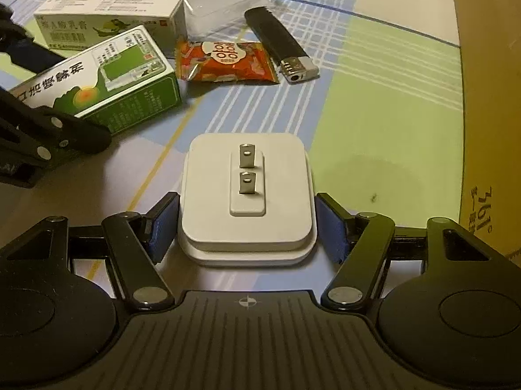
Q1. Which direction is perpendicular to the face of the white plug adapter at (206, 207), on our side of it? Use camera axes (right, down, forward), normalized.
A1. x=0.04, y=-0.43, z=-0.90

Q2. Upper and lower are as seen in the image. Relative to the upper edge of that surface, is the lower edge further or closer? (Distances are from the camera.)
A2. closer

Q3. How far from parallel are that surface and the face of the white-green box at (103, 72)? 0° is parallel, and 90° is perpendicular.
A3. 5°

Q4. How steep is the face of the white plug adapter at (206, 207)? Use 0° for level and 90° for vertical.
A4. 3°

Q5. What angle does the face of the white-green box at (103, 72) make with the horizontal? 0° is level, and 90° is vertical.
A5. 3°

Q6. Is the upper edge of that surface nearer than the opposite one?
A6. no

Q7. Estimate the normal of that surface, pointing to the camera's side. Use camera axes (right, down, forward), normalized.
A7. x=0.07, y=-0.36, z=-0.93

